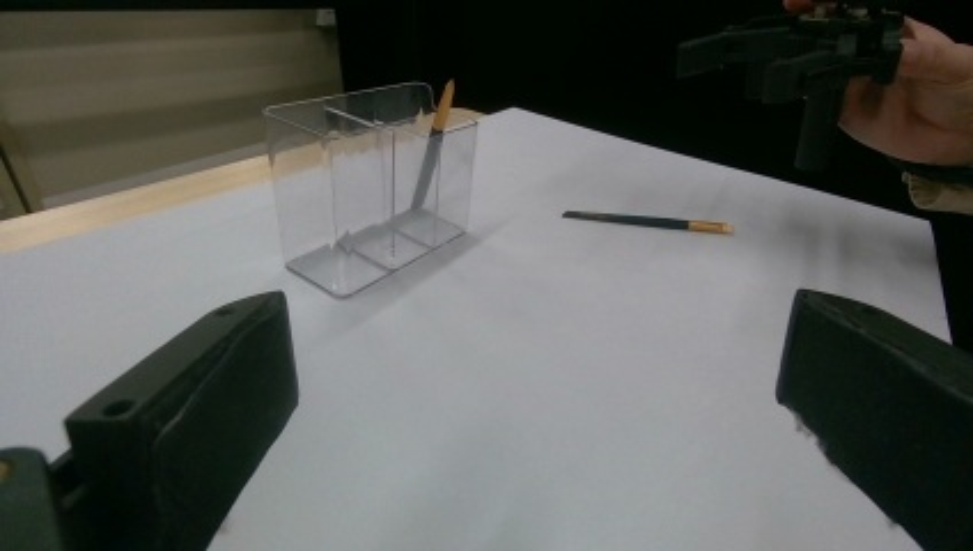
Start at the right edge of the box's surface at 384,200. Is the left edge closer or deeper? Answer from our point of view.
Closer

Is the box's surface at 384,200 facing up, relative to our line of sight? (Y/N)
N

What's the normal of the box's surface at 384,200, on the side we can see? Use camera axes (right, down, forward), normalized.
(0.79, 0.41, -0.46)

